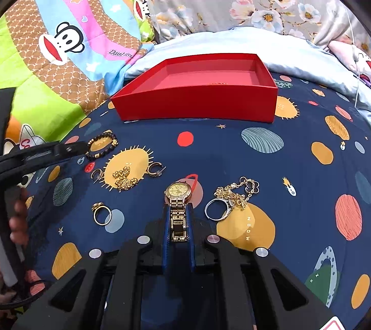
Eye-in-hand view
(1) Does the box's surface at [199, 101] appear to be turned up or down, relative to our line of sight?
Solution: down
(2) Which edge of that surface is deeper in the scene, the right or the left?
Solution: the left edge
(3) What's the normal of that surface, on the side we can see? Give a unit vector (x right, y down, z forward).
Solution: [-0.28, 0.77, -0.57]
